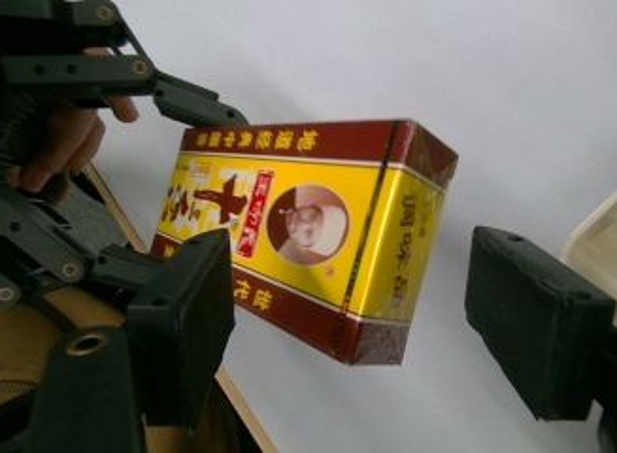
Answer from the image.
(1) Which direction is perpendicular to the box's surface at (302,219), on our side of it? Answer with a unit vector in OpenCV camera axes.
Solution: [-0.69, -0.17, -0.71]
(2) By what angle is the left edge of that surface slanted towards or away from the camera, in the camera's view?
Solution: 45° away
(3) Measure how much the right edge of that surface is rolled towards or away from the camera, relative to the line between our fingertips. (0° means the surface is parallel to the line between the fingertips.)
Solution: 43° towards
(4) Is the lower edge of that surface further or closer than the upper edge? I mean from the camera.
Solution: Closer
